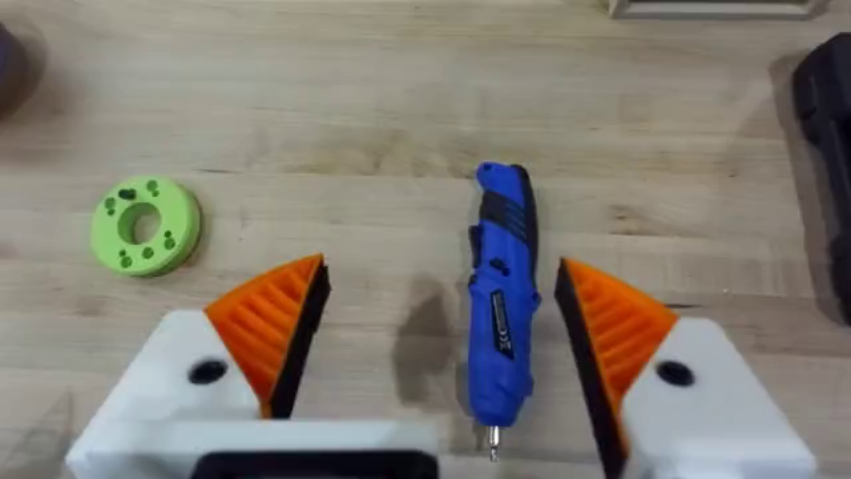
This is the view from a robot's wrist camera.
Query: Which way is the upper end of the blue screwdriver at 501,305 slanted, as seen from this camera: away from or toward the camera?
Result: away from the camera
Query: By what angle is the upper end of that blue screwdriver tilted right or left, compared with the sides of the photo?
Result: 3° right
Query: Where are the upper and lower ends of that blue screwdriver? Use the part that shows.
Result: 509,163 and 493,460
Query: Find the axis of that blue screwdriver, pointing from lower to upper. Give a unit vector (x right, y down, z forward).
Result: x=0.10, y=-0.96, z=0.27
